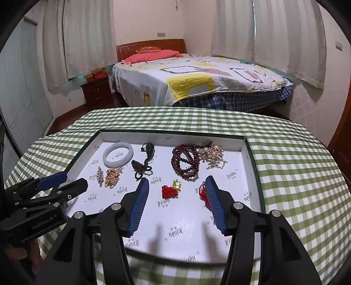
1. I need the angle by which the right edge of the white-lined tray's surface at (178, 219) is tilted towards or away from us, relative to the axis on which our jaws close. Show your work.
Normal (right, down, forward): x=-0.07, y=-0.77, z=-0.63
Line between the fingertips: x=1.00, y=0.00, z=-0.01
Result: 4° towards
